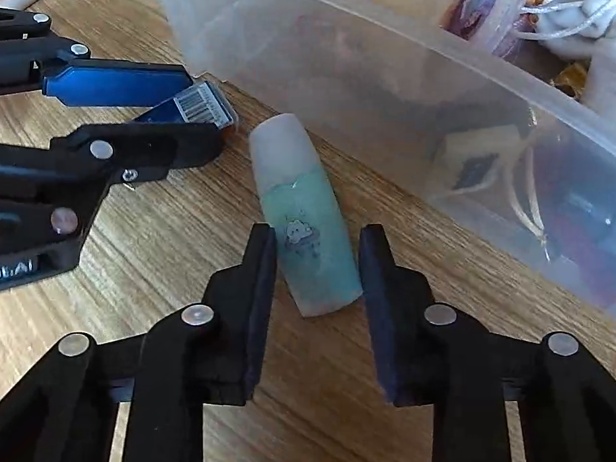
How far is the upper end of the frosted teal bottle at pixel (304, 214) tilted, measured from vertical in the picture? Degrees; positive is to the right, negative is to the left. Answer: -18
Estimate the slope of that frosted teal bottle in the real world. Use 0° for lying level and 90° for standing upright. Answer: 9°
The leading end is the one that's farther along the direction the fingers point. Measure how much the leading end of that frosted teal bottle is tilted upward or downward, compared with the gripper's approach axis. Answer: up by 49°
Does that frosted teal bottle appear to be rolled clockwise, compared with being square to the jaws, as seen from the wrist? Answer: no
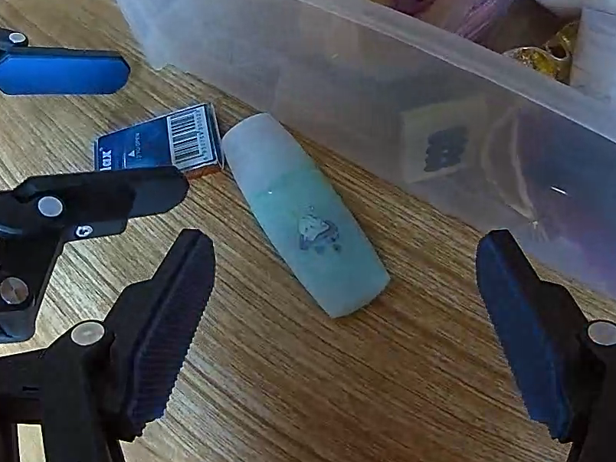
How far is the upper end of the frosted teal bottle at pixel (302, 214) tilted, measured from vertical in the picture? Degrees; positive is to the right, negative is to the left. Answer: -33
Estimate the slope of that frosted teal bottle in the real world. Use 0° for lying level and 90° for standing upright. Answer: 3°
